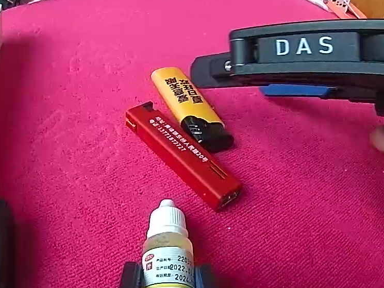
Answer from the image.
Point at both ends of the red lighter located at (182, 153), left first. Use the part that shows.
(131, 105) and (231, 202)
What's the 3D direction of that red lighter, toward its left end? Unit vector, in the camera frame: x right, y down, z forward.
x=-0.65, y=-0.60, z=0.47
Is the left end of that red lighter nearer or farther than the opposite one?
Farther
